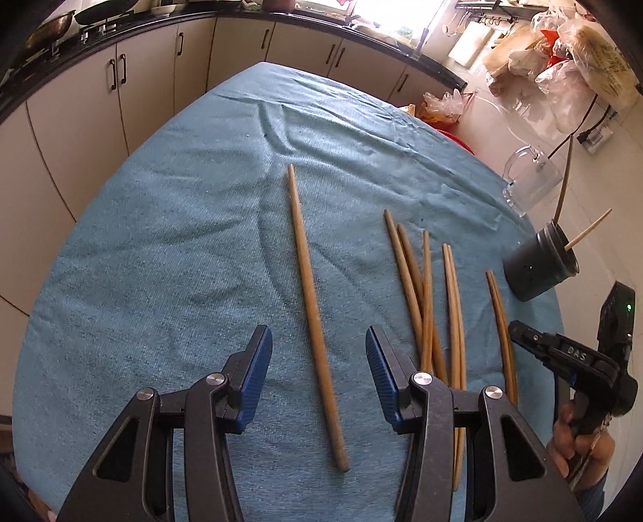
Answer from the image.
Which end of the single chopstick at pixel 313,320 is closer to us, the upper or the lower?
Lower.
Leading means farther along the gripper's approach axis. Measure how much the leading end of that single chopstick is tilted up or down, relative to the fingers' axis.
Up by 50°.
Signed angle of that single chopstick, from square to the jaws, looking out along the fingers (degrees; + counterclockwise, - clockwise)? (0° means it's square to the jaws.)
13
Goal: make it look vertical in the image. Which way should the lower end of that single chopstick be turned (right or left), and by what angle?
Turn it left by 10°.
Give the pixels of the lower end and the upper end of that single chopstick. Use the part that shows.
342,472 and 289,164
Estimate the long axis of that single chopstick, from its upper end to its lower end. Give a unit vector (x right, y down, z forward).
x=0.17, y=0.89, z=-0.43
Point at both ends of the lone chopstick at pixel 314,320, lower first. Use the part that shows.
342,472 and 289,164
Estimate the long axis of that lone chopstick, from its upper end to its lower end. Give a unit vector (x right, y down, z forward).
x=0.17, y=0.89, z=-0.43
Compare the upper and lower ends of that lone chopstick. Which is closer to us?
Lower.
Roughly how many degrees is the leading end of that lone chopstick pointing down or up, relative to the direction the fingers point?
Up by 50°.
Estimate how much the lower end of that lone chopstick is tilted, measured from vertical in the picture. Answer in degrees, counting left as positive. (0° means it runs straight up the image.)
-10
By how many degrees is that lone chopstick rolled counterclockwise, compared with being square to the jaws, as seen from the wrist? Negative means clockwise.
13
